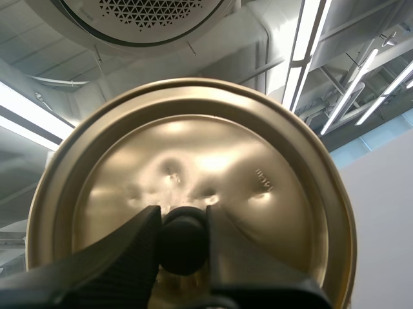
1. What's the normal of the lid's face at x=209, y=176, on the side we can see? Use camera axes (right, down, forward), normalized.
(-0.07, -0.10, -0.99)
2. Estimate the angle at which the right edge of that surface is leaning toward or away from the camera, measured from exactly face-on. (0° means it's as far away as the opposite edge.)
3 degrees toward
